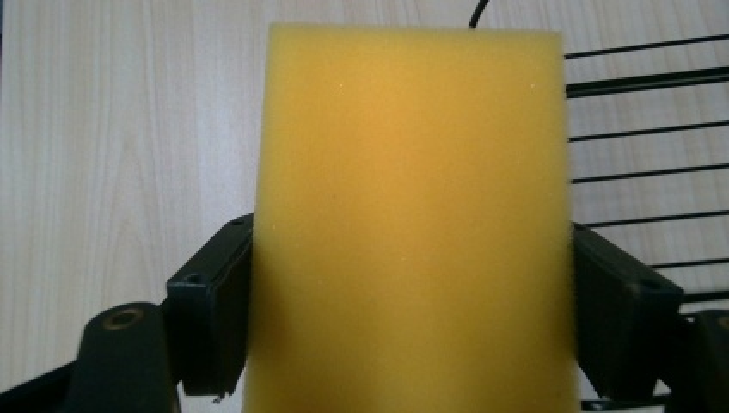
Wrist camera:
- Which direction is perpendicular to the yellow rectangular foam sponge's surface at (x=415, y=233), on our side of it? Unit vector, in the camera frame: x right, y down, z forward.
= (-0.01, -0.07, -1.00)
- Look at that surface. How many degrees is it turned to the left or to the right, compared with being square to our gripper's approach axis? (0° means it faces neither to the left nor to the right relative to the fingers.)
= Left by 1 deg
